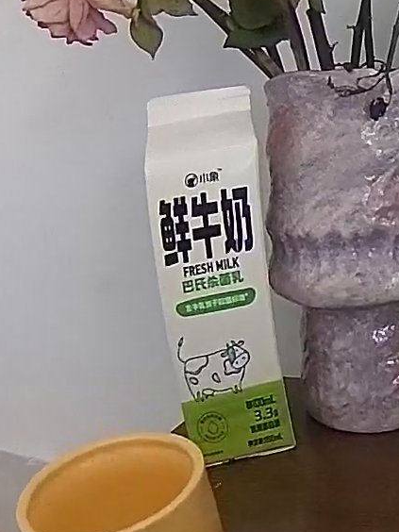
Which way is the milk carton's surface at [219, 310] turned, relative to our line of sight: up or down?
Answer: Down
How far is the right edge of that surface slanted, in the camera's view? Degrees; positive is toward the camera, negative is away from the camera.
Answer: -2
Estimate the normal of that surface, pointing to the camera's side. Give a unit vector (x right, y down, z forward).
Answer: [0.00, 0.17, -0.98]
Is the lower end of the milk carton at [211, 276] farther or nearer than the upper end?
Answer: Farther
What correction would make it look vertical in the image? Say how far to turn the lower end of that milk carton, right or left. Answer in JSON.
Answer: {"turn": "left", "degrees": 5}
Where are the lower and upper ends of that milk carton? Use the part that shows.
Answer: [236, 460] and [205, 91]
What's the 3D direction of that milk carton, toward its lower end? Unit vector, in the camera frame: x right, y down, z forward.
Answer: [0.11, 0.98, 0.15]
